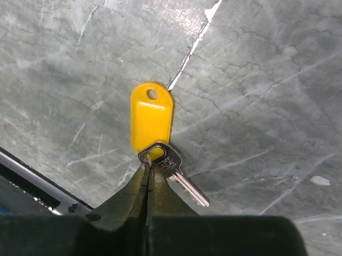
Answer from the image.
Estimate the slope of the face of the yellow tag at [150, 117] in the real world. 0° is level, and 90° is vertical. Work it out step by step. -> Normal (right, down, forward): (-0.34, 0.49, -0.80)
Up: (-0.33, 0.51, -0.80)
Result: 1 degree
